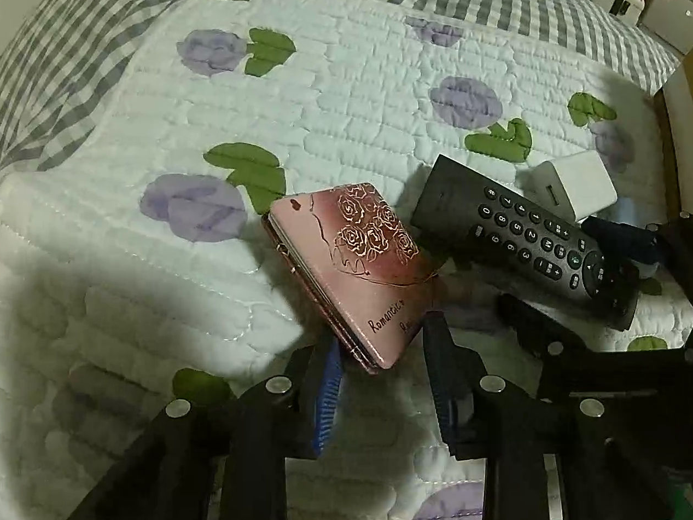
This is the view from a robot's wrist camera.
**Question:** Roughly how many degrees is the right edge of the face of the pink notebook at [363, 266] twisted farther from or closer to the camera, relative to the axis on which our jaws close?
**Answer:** farther by 33°

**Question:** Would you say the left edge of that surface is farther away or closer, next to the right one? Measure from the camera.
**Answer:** closer

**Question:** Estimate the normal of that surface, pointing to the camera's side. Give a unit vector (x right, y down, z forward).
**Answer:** x=0.48, y=-0.44, z=-0.76

